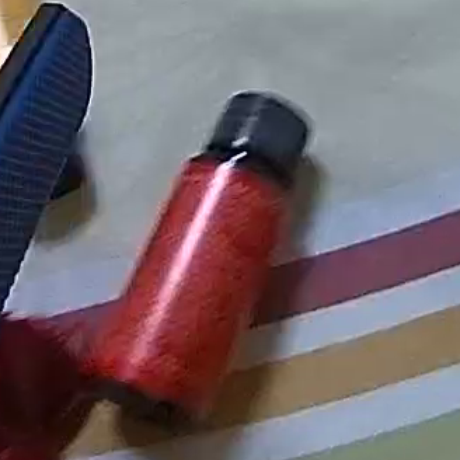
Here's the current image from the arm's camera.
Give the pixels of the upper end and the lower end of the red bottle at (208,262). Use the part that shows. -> (284,99) and (131,422)
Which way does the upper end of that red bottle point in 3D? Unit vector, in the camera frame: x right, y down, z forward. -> [0.39, -0.85, 0.37]
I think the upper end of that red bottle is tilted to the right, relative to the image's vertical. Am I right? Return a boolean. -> true
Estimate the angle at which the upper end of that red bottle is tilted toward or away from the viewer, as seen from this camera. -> 20 degrees away
